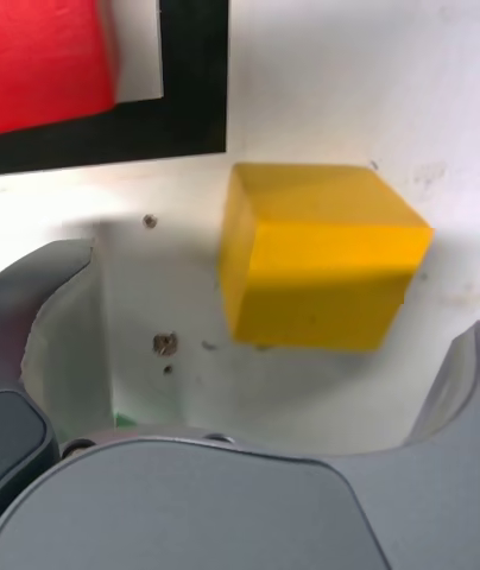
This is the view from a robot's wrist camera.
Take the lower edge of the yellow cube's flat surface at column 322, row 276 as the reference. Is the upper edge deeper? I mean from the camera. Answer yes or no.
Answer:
No
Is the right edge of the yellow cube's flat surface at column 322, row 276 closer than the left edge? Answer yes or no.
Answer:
No
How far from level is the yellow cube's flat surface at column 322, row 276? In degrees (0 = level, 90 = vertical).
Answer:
2 deg
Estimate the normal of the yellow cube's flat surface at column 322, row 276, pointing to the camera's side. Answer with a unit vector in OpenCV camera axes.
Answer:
[0.12, 0.57, -0.82]
